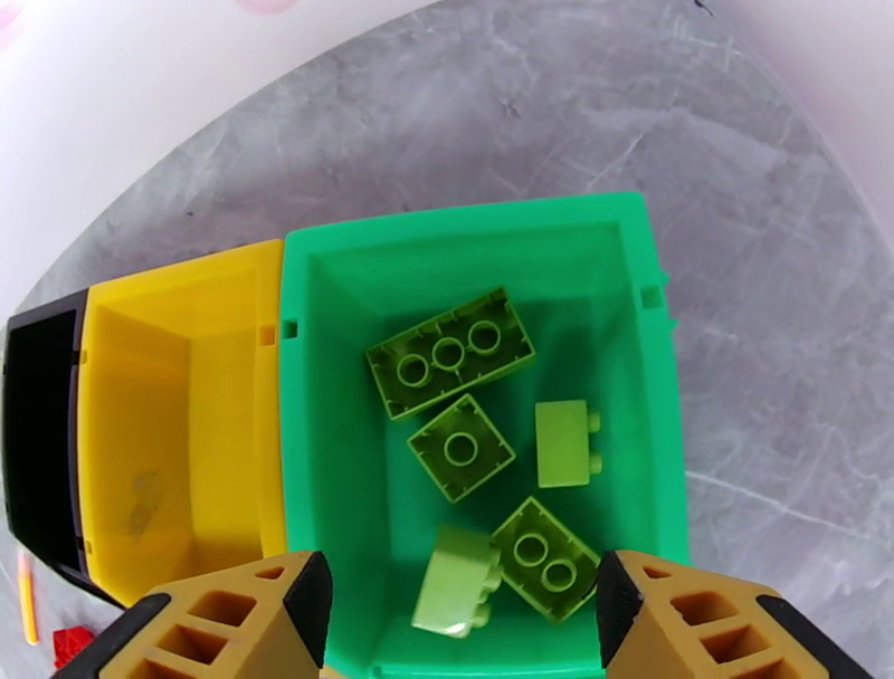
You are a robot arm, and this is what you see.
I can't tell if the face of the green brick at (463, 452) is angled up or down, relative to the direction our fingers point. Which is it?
Up
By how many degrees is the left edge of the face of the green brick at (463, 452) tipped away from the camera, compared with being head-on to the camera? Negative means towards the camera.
6
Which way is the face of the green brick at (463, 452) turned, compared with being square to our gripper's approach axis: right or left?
Left
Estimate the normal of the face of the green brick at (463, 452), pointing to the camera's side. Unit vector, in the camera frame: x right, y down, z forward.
x=-0.14, y=-0.22, z=-0.97
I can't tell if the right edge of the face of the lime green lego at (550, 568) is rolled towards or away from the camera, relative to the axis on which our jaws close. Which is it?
Towards the camera
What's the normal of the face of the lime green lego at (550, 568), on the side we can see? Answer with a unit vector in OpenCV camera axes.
x=-0.23, y=-0.19, z=-0.95
